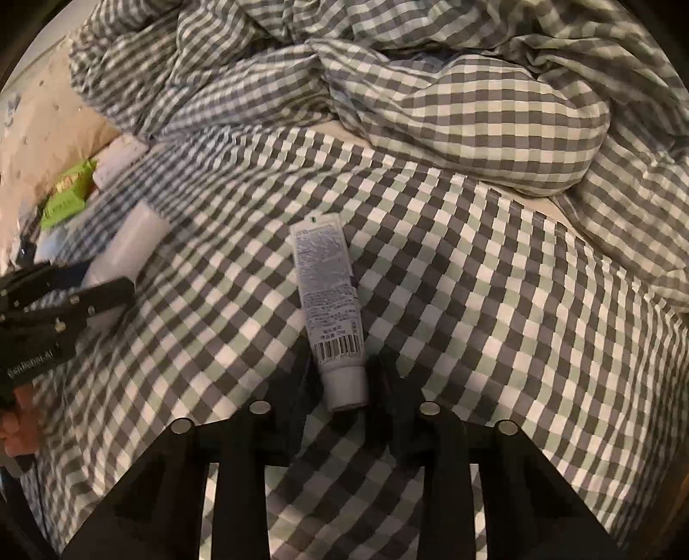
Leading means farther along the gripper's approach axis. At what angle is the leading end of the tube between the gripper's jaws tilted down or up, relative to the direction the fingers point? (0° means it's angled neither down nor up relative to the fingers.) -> 47° up
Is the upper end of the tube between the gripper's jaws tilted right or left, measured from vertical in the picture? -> left
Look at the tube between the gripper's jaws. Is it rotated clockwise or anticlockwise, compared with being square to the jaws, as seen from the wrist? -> anticlockwise
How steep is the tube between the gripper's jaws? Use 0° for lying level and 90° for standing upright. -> 2°
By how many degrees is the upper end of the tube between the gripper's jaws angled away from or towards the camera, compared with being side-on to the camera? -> 27° away
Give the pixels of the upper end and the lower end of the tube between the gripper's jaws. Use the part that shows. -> x=314, y=212 and x=347, y=410
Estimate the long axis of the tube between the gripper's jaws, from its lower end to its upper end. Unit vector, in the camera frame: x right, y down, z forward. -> (-0.17, -0.85, 0.49)
